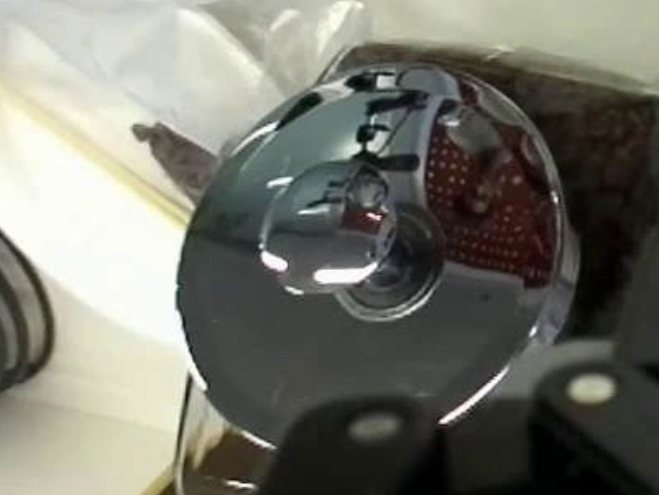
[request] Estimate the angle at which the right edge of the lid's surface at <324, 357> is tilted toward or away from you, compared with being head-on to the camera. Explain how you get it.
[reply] Normal (right, down, forward): x=-0.41, y=-0.23, z=-0.88
Result: 25 degrees toward.
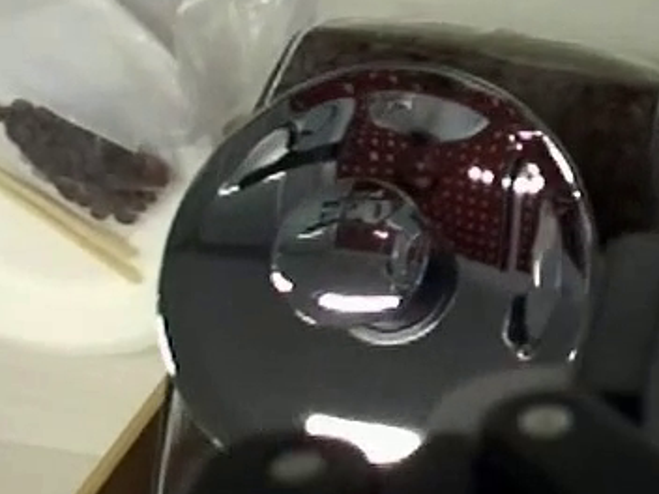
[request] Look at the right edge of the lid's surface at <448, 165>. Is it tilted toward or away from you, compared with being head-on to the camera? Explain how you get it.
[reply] Normal (right, down, forward): x=-0.24, y=-0.17, z=-0.96
Result: Toward.
